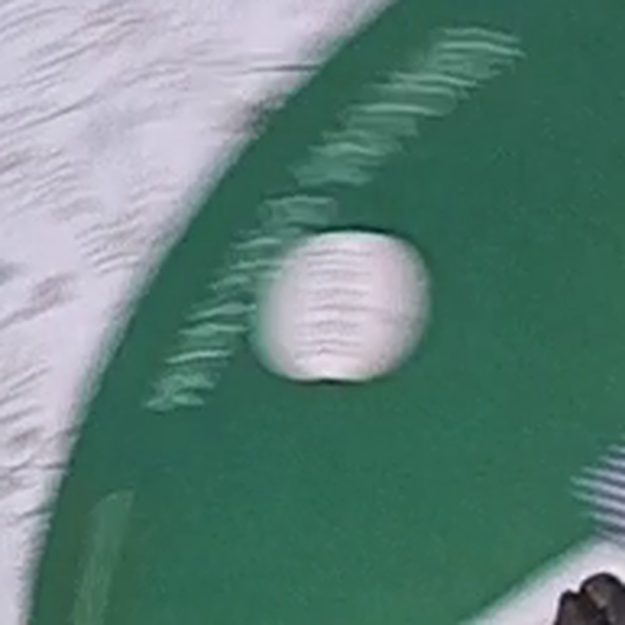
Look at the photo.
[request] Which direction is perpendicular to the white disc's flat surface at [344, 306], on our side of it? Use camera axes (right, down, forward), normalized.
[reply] (-0.59, -0.27, -0.76)
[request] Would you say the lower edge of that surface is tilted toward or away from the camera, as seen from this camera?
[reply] toward
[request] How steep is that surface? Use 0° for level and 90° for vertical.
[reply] 1°
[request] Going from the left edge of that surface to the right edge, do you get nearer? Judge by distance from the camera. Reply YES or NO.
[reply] YES
